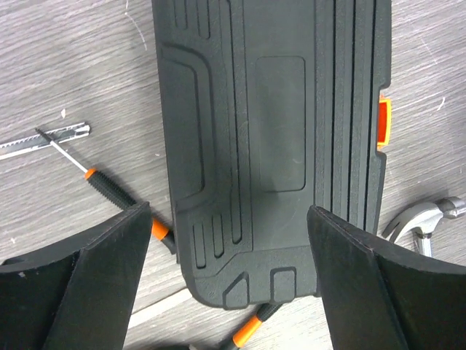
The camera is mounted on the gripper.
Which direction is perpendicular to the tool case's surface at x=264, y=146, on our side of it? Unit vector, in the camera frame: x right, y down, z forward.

(0.12, 0.20, -0.97)

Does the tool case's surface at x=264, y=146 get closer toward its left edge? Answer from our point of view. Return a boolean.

true

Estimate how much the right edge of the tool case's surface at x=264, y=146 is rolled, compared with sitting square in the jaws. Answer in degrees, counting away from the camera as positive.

7

